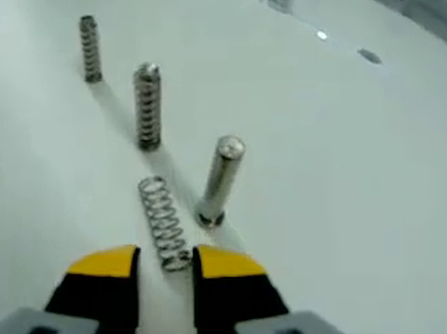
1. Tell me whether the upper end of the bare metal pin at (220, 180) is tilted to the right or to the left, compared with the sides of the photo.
right
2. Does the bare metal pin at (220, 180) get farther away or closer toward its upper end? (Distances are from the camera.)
closer
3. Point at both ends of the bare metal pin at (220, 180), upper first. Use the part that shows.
(235, 136) and (205, 224)
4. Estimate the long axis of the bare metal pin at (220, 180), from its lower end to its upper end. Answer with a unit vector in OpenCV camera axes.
x=0.20, y=-0.63, z=-0.75
